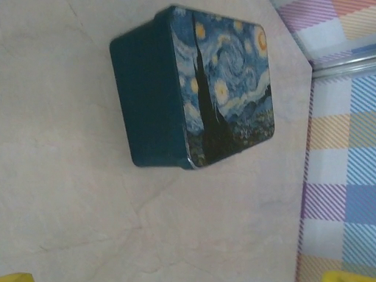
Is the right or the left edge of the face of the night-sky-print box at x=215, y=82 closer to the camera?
left
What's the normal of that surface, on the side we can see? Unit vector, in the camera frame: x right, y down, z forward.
(0.77, -0.06, -0.63)
